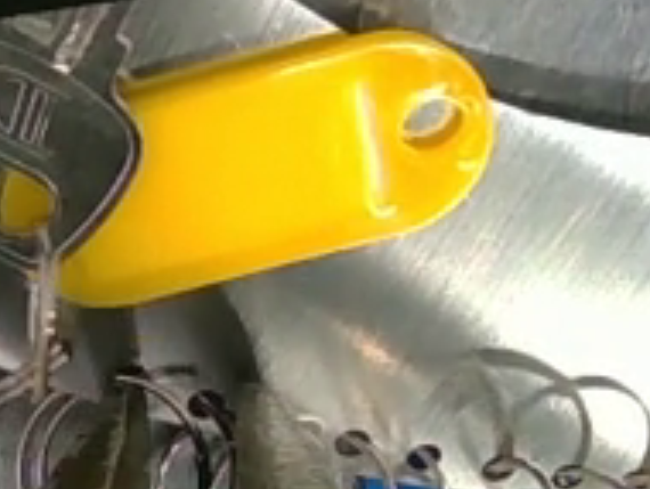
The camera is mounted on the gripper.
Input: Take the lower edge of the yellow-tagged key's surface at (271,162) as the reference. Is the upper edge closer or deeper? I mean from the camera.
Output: closer
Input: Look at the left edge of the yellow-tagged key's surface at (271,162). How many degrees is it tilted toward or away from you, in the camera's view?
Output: toward by 15°
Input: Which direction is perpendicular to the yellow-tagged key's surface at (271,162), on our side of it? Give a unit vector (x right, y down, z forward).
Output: x=0.27, y=0.40, z=-0.87
